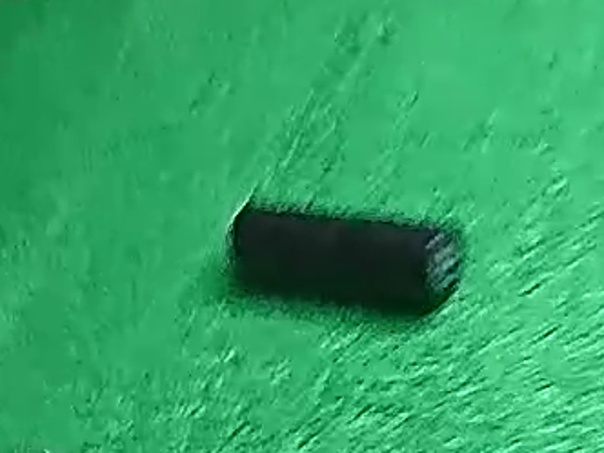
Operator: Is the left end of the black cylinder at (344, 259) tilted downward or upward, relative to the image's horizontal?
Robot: up
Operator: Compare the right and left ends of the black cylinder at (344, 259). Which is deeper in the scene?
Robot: left
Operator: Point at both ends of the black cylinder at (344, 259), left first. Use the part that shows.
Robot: (229, 243) and (459, 278)
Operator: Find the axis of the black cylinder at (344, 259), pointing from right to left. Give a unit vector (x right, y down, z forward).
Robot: (-0.80, -0.11, 0.58)
